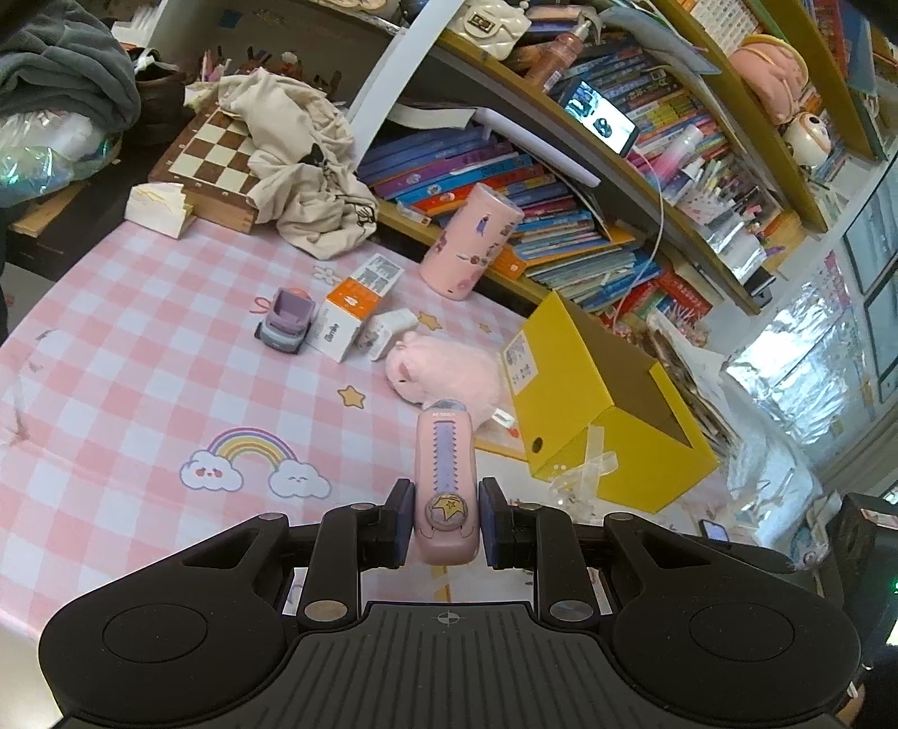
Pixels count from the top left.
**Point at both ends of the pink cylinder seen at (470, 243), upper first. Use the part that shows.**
(503, 195) and (437, 292)

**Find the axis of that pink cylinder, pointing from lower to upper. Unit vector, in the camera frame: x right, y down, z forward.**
[0.52, -0.70, -0.49]

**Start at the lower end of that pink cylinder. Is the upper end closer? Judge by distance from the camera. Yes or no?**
yes

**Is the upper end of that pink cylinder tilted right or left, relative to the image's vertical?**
right

